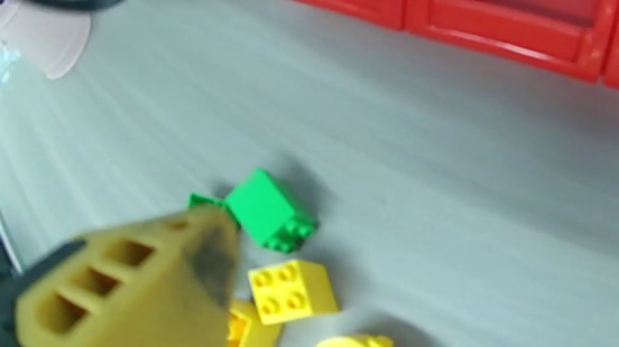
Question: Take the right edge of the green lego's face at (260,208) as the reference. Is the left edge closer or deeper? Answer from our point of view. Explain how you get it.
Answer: Normal (right, down, forward): [-0.42, -0.26, -0.87]
Result: deeper

